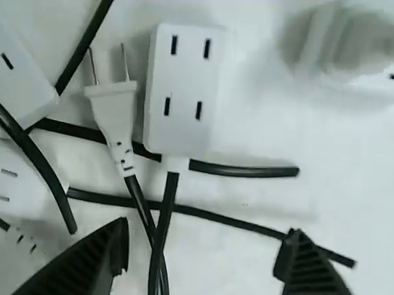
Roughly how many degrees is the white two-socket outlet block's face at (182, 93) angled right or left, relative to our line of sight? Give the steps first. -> Normal (right, down, forward): [0.12, 0.20, -0.97]
Result: 4° right.
